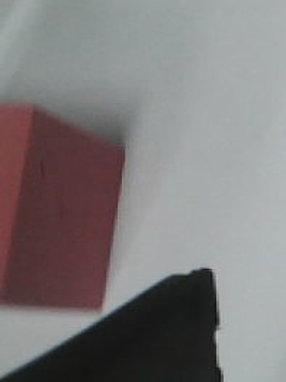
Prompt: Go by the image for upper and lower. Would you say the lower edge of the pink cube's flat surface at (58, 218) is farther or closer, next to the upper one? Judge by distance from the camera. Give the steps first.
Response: Normal (right, down, forward): x=0.89, y=0.09, z=-0.45
Result: Farther

